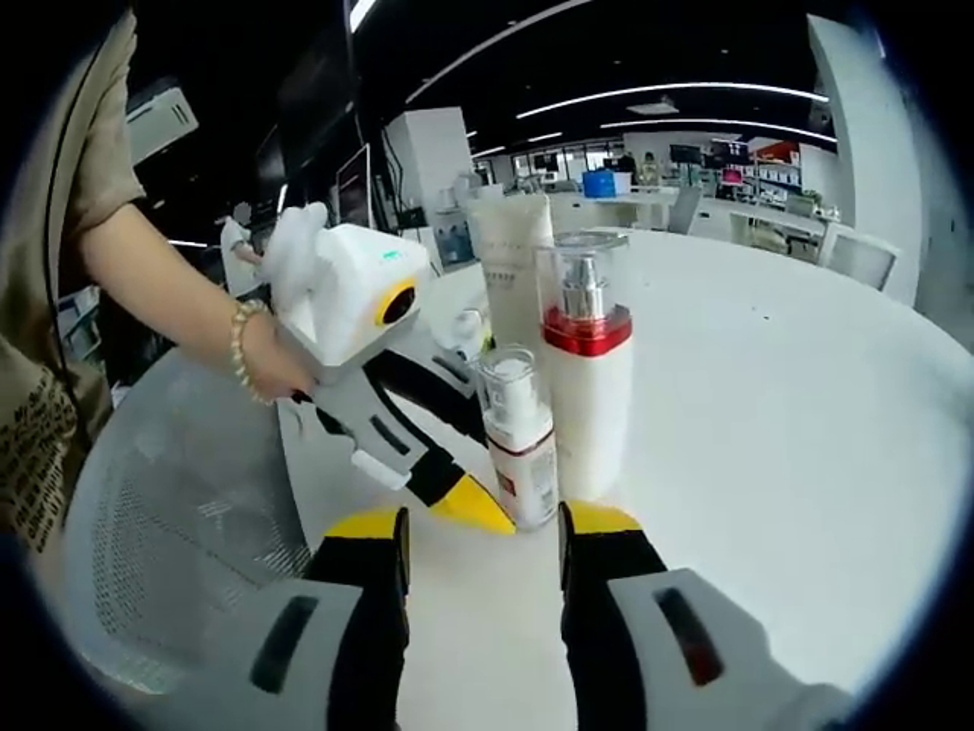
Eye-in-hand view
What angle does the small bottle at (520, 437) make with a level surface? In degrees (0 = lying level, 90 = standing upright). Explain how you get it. Ends: upper (500, 346); lower (538, 528)
Axis, lower to upper (right, down, forward): (-0.22, -0.89, -0.40)
Up: (-0.19, -0.84, -0.51)
Result: 83°
